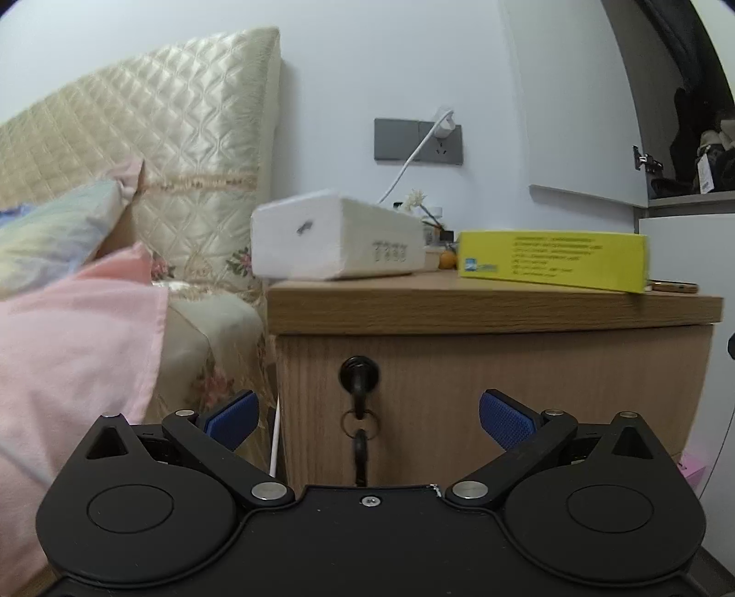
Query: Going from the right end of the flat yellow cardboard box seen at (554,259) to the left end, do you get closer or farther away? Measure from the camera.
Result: Farther away
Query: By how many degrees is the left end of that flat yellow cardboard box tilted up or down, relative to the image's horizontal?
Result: 4 degrees up
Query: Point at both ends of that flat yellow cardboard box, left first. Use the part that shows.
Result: (456,254) and (649,268)
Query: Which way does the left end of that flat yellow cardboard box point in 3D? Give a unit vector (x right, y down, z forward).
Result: [-0.65, -0.11, 0.75]
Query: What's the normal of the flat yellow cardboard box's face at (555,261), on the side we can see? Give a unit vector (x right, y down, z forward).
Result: [-0.76, 0.05, -0.65]
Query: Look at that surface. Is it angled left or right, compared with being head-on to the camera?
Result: Left
